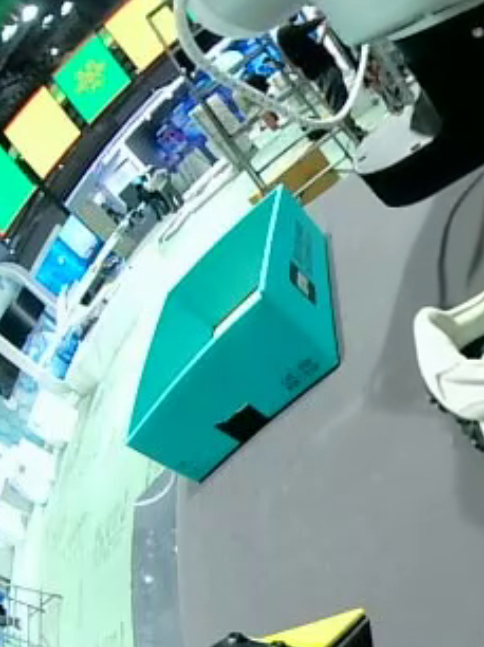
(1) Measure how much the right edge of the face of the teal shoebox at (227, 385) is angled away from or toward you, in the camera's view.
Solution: 2 degrees toward
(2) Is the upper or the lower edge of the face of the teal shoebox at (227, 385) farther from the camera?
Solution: lower
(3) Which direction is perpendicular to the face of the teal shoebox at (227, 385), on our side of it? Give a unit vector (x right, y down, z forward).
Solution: (-0.04, 0.56, -0.83)
